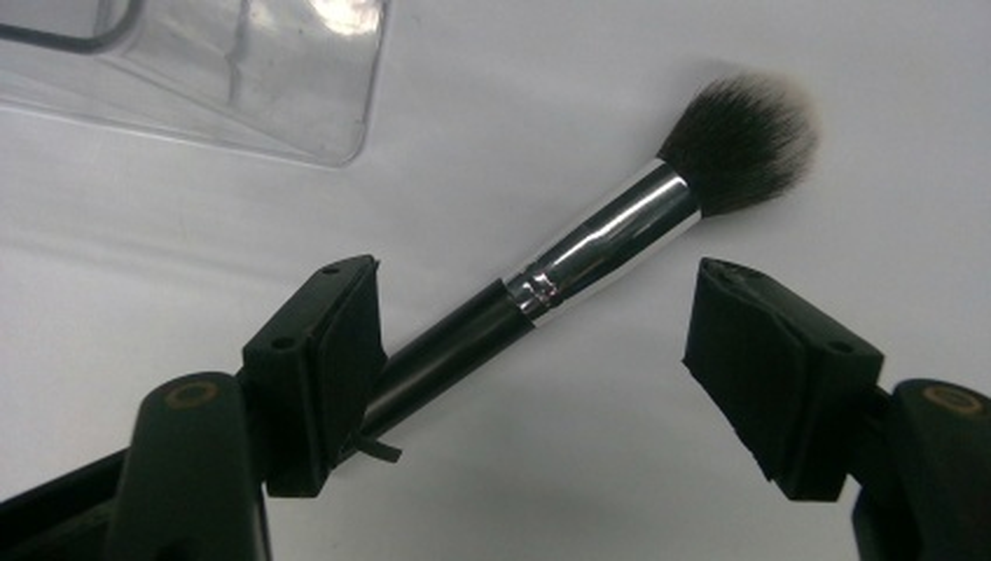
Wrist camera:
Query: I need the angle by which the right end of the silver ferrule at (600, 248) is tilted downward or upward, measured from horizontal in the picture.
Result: 36° upward
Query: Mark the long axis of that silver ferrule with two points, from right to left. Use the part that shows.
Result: (687, 186) and (518, 307)
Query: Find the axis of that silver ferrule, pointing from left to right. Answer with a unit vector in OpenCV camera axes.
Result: (0.80, -0.59, -0.10)
